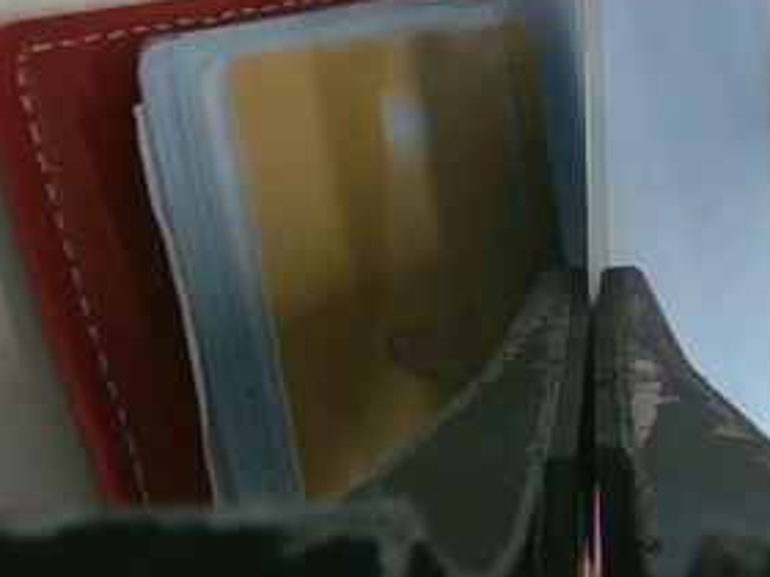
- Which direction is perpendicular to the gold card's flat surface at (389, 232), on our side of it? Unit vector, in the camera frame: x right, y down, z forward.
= x=0.71, y=0.02, z=-0.70
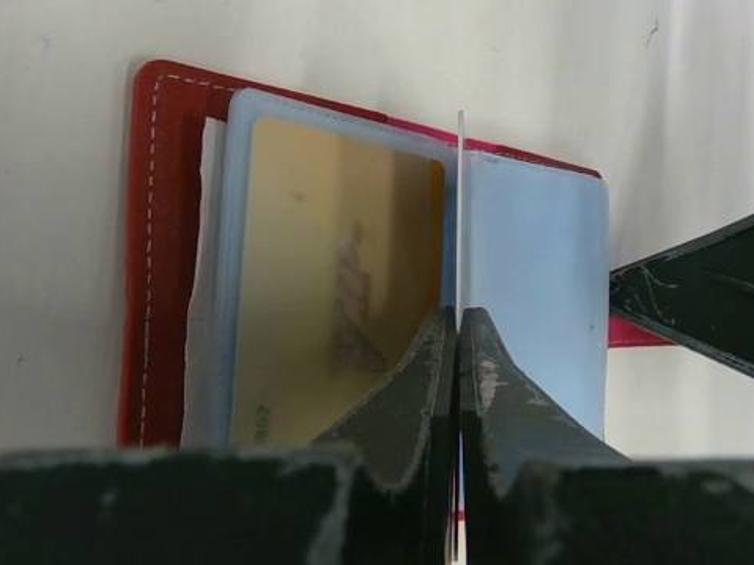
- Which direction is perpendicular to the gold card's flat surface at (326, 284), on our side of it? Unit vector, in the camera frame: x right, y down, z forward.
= x=0.66, y=0.04, z=-0.75
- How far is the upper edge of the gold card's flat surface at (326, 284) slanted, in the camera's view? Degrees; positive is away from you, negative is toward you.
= -3
